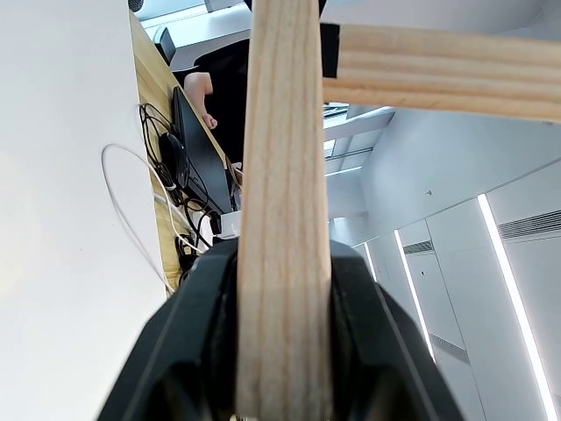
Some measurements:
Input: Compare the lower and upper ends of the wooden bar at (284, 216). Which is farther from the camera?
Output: upper
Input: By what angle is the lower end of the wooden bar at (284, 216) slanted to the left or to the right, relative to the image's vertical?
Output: 0°
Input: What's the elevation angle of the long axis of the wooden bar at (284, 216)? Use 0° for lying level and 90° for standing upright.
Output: 11°
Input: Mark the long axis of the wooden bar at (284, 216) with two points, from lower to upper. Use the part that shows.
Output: (284, 420) and (284, 0)
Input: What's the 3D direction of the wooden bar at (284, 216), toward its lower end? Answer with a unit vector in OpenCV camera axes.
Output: (0.00, 0.94, -0.33)
